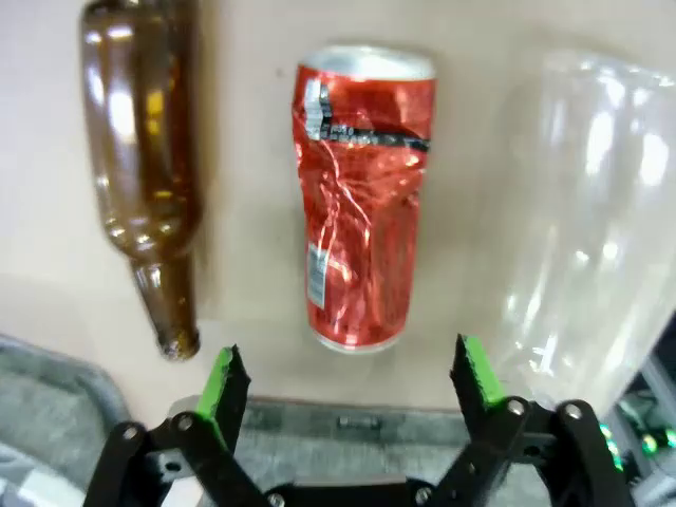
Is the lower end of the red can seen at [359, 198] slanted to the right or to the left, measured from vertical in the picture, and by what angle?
0 degrees
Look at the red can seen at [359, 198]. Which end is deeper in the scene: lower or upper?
lower
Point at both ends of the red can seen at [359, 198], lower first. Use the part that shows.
[357, 351] and [357, 46]
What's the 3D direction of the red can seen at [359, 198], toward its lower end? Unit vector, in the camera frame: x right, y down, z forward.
[0.02, 0.87, 0.49]
